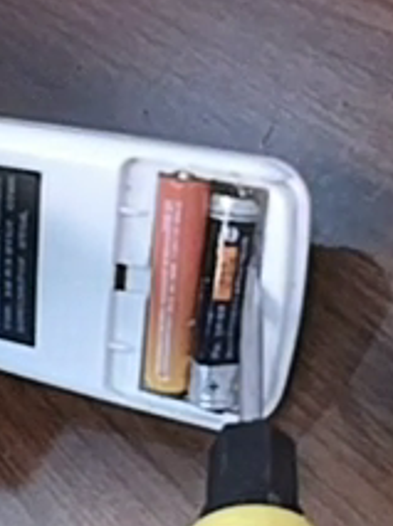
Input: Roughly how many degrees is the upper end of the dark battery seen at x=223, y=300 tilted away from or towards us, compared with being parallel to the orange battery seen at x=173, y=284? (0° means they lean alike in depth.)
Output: 0 degrees
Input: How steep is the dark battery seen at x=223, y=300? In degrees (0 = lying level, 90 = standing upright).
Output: 27 degrees
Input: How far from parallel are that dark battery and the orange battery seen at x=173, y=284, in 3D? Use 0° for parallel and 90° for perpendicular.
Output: 1 degree
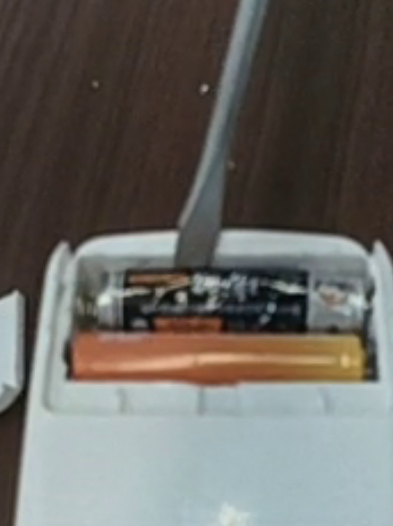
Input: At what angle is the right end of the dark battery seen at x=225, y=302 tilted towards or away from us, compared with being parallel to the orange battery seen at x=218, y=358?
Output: towards by 3 degrees
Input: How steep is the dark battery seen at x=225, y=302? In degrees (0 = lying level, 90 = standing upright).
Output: 27 degrees
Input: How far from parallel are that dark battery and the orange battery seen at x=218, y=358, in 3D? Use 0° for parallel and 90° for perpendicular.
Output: 3 degrees
